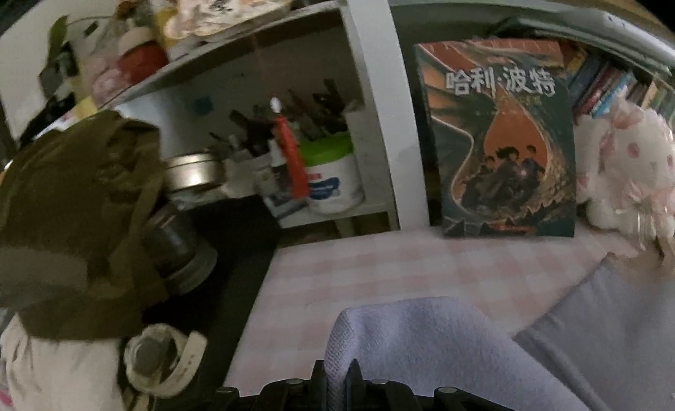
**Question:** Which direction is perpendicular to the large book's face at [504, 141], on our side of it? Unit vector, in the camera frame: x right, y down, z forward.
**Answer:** (-0.37, 0.24, -0.89)

